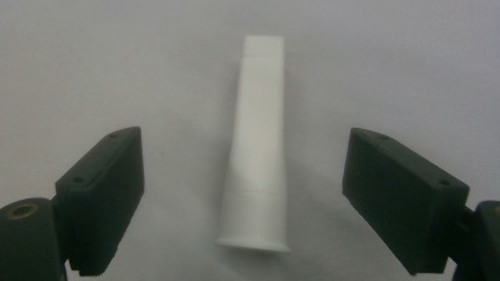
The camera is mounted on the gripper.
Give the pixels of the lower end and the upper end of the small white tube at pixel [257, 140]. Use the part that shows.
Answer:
[251, 248] and [262, 36]
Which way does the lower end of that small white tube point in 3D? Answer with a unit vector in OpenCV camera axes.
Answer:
x=-0.06, y=0.92, z=-0.38
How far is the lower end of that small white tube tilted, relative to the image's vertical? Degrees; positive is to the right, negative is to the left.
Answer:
-3
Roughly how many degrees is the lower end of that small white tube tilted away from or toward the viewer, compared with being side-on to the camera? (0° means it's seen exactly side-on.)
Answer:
25° toward the viewer
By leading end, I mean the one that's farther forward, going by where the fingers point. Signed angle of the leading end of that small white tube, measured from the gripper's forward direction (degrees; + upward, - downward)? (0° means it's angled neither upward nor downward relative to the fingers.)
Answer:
47
